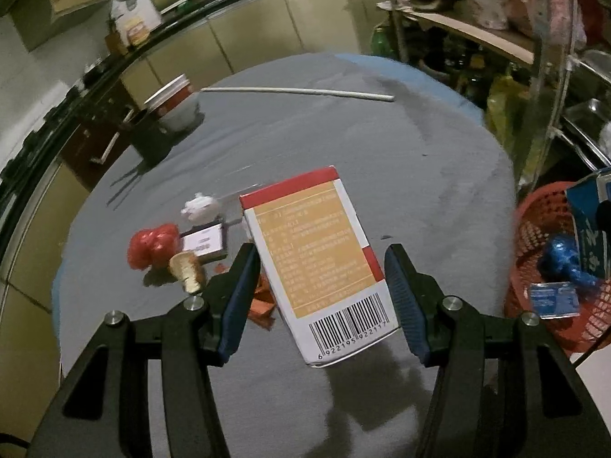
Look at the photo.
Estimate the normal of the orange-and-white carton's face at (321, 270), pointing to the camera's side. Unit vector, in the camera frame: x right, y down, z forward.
x=0.13, y=-0.17, z=-0.98
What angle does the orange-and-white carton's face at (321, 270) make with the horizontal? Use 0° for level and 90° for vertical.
35 deg
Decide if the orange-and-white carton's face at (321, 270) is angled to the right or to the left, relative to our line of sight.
right
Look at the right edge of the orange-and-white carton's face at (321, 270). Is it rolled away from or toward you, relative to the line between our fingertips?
away
